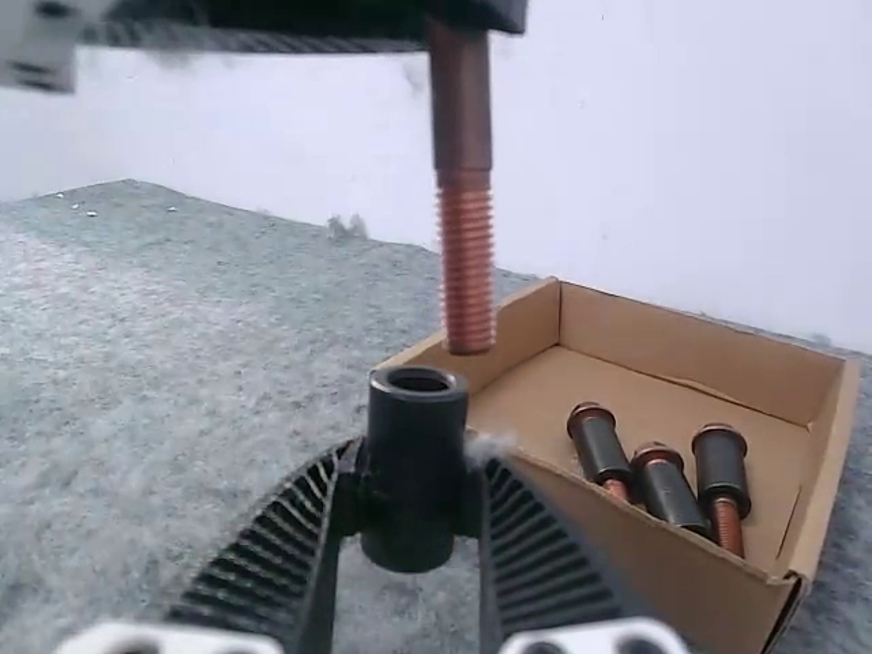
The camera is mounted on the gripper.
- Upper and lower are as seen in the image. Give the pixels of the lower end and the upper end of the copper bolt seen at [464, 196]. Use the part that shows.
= [470, 354] and [457, 18]
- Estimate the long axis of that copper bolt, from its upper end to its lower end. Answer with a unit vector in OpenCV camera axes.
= x=0.05, y=0.96, z=0.27
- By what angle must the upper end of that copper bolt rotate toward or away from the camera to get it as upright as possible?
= turn it toward the camera by 9 degrees
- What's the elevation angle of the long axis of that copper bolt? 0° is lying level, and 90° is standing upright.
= 79 degrees
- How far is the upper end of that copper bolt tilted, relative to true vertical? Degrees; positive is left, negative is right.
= 6
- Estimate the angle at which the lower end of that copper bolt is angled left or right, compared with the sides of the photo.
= right by 2 degrees
